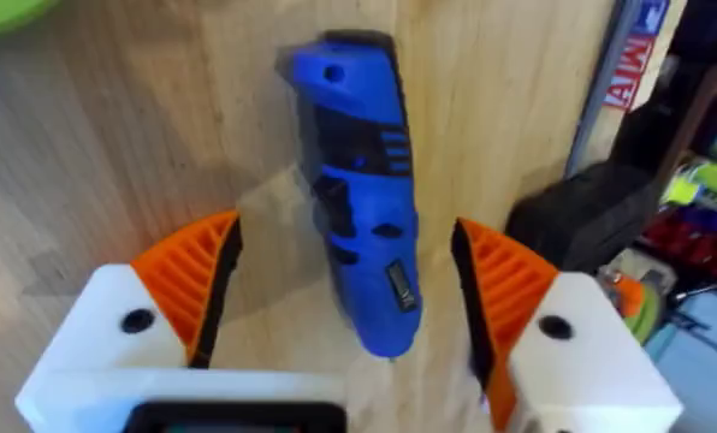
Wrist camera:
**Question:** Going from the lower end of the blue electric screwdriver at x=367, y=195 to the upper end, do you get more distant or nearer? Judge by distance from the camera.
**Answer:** Nearer

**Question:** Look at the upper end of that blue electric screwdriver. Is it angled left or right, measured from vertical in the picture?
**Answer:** Left

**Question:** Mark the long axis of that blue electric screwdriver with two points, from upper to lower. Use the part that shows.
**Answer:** x=343, y=29 and x=391, y=357

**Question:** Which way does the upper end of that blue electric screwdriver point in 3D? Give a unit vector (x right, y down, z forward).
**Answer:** x=-0.13, y=-0.78, z=-0.62

